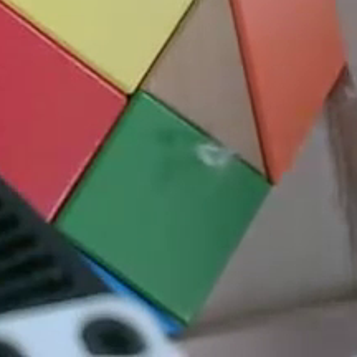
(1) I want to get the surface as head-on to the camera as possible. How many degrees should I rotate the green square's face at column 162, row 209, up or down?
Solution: turn it up by 10°
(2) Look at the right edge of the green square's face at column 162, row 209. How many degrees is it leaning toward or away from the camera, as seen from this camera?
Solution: away by 26°
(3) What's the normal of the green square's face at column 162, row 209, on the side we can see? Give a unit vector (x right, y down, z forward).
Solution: (0.45, 0.13, -0.89)
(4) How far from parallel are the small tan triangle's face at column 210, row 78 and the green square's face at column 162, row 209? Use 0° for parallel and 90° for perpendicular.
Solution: 1°
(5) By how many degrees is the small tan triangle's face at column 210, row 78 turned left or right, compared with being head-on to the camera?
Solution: right by 29°
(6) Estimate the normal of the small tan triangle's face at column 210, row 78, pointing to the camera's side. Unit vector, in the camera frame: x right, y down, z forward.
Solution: (0.46, 0.11, -0.88)
